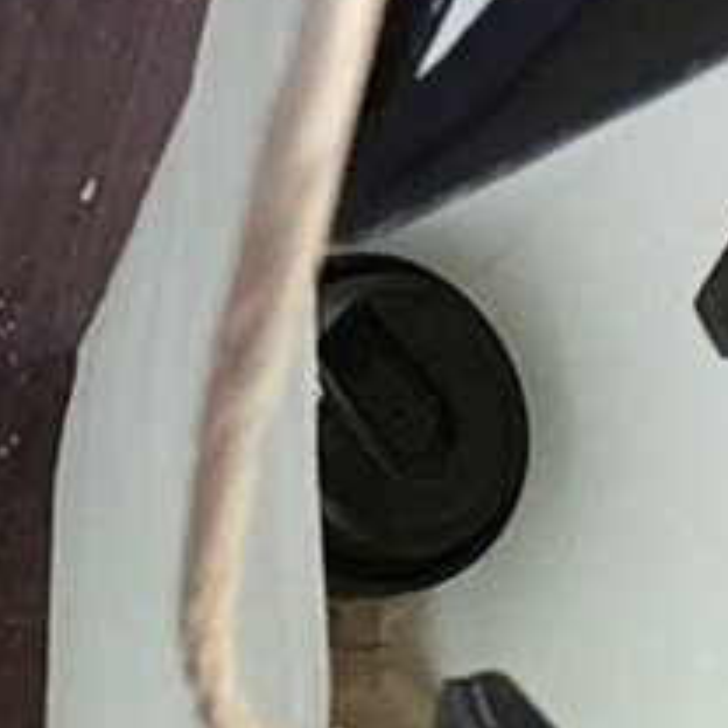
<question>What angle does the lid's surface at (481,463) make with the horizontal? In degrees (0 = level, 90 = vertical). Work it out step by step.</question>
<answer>Normal (right, down, forward): [0.43, -0.18, -0.88]
Up: [0.38, -0.33, -0.86]
Result: 9 degrees</answer>
